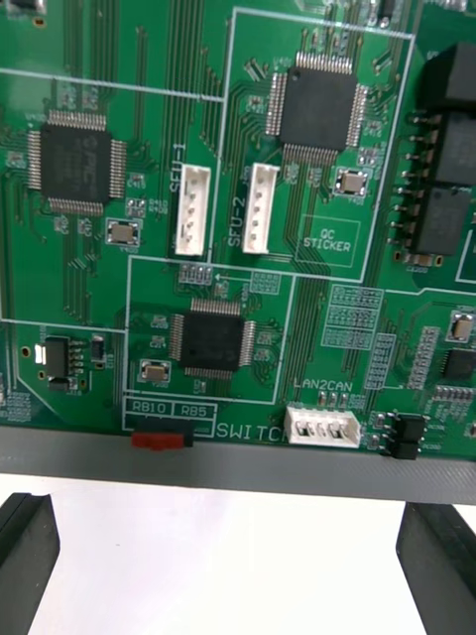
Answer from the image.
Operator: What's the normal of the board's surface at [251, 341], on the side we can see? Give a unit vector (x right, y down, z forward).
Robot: (0.05, 0.32, -0.95)
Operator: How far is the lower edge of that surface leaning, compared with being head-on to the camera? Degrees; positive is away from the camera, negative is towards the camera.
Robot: 22
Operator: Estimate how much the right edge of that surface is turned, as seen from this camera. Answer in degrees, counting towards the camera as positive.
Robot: -5
